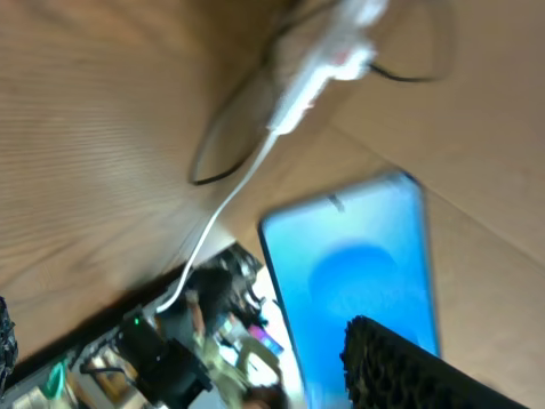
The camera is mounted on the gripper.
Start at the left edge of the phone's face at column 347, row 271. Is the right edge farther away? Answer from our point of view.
yes

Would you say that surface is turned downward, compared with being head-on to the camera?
yes

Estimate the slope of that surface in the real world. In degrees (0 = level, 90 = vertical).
62 degrees

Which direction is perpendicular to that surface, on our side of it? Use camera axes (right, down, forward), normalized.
x=0.17, y=0.35, z=-0.92

